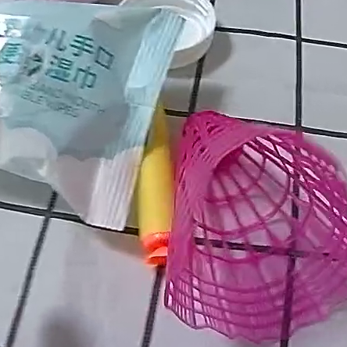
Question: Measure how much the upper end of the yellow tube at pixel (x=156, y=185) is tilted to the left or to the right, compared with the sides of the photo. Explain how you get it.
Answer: Ends: upper (x=160, y=104); lower (x=152, y=266)
Result: 3° to the right.

